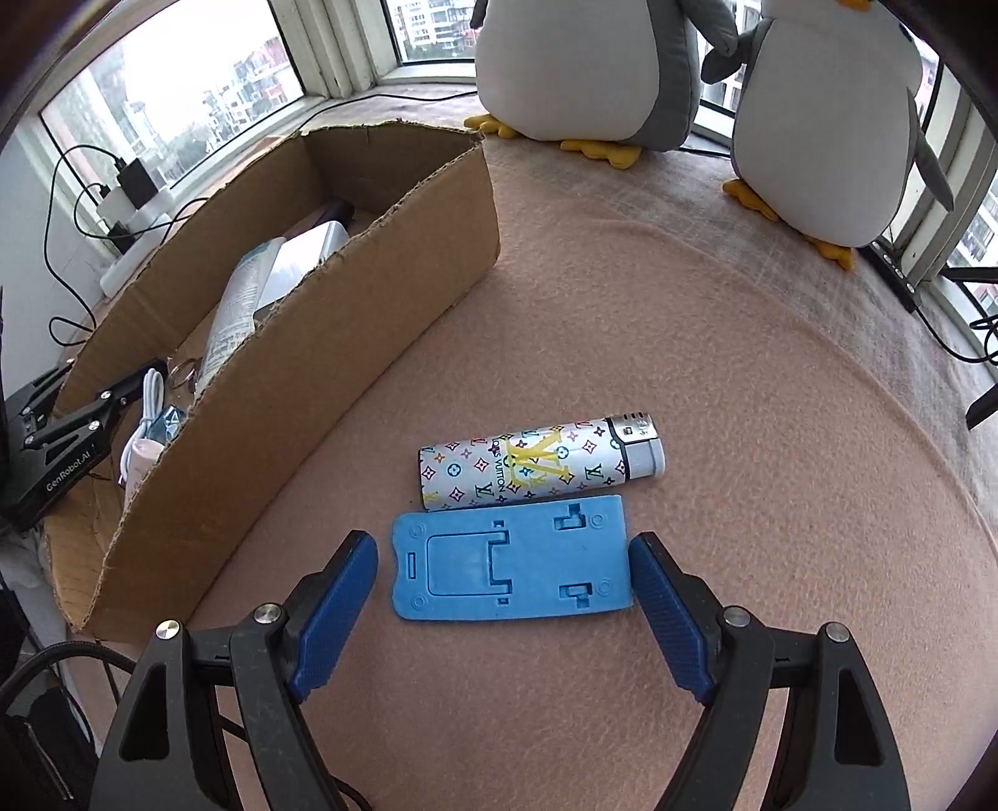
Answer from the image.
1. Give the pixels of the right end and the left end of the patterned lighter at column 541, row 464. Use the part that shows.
column 662, row 441 and column 419, row 484
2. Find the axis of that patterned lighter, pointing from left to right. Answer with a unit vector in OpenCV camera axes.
x=0.98, y=-0.18, z=-0.05
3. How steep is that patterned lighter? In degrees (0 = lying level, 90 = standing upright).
1 degree
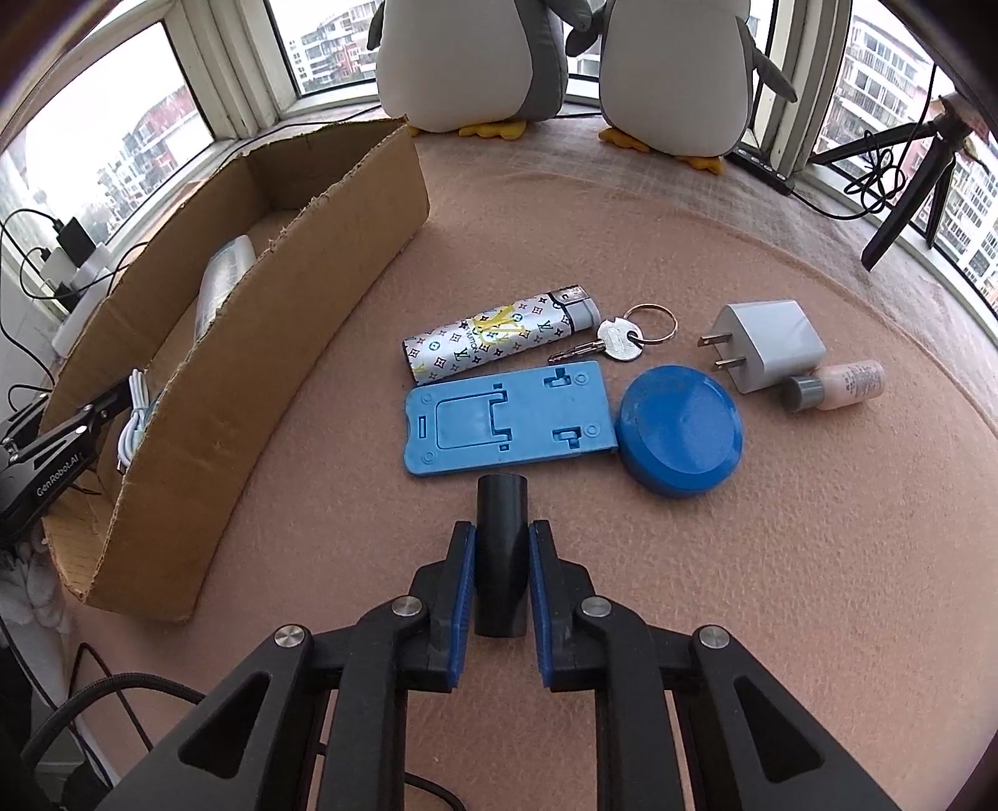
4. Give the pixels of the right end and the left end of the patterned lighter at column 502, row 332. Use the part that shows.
column 595, row 302 and column 409, row 365
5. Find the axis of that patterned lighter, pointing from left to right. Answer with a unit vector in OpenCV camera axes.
x=0.93, y=-0.34, z=0.09
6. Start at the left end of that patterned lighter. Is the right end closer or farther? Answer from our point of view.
Farther
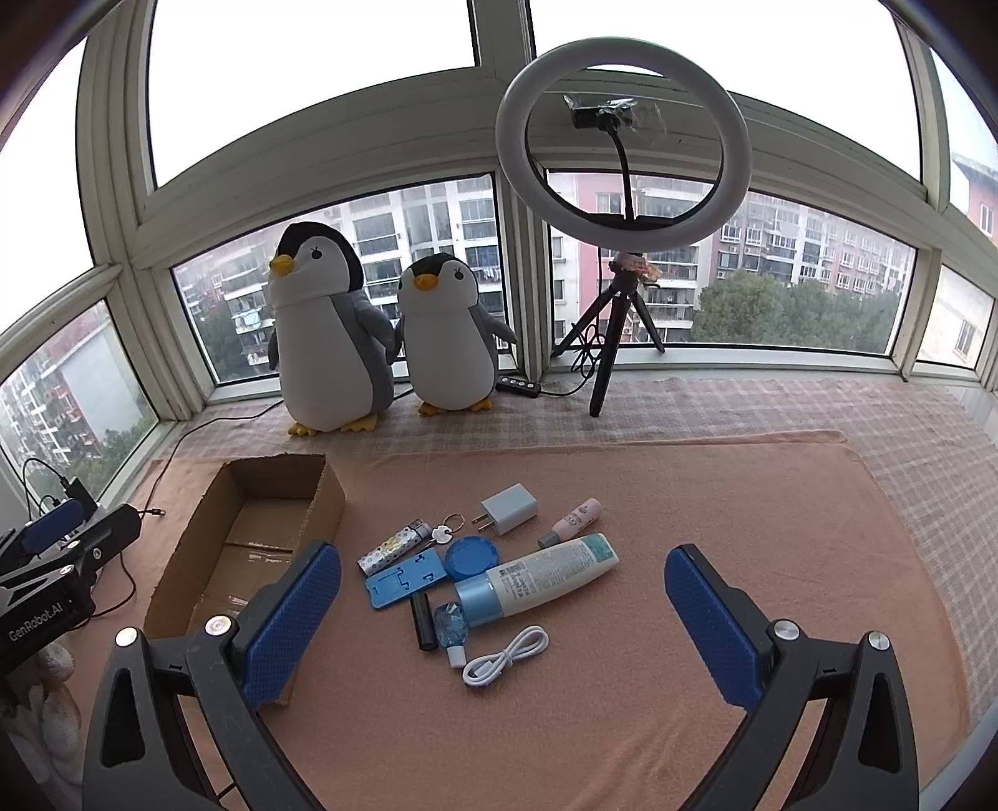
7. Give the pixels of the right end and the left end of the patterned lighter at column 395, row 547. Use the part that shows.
column 429, row 524 and column 361, row 570
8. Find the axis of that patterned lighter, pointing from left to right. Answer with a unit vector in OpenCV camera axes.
x=0.74, y=-0.44, z=0.51
